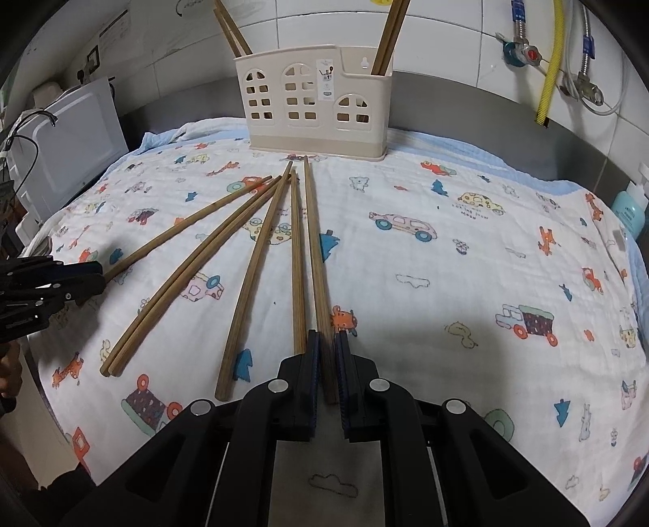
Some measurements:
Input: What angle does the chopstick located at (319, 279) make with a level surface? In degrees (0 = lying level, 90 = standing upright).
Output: 1°
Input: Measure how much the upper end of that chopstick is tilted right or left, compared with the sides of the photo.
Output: Left by 6°
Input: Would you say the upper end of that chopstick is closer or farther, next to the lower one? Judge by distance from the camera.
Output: Farther
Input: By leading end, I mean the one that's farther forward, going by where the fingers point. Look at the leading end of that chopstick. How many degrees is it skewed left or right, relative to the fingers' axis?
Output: Left by 7°
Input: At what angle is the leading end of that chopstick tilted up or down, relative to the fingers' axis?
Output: Up by 35°
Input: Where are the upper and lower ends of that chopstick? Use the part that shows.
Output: (306, 155) and (332, 404)
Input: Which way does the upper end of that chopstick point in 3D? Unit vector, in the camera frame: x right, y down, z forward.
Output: (-0.10, -0.73, 0.67)
